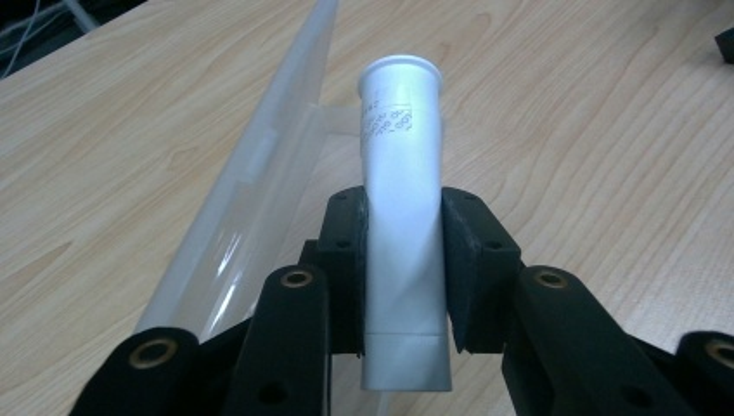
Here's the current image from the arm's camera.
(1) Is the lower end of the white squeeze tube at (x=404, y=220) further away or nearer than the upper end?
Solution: nearer
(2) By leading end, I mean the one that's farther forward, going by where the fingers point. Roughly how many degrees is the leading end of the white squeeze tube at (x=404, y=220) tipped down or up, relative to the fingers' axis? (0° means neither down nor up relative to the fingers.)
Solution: up by 53 deg
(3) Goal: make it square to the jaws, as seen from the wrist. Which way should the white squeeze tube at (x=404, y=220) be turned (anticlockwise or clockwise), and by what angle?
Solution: turn it anticlockwise by 2 deg
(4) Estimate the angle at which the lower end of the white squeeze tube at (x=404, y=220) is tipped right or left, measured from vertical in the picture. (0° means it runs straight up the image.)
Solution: 0 deg
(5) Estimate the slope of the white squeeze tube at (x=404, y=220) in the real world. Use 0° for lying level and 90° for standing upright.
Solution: 11 deg
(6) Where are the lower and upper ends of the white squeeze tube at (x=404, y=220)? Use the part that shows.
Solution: (x=405, y=390) and (x=402, y=55)
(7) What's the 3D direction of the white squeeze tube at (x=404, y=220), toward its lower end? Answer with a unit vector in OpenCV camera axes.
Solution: x=-0.02, y=0.94, z=-0.33
